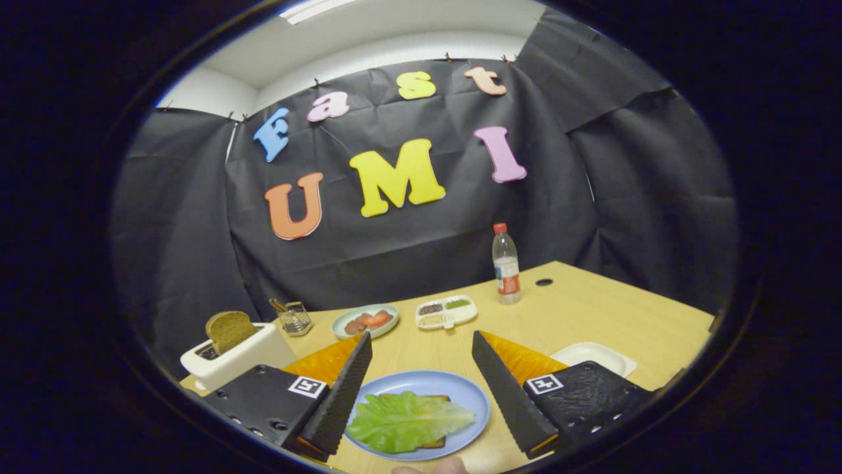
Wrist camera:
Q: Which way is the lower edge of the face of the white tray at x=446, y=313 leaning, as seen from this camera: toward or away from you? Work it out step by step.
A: Normal (right, down, forward): x=-0.25, y=-0.97, z=-0.06
Result: toward me
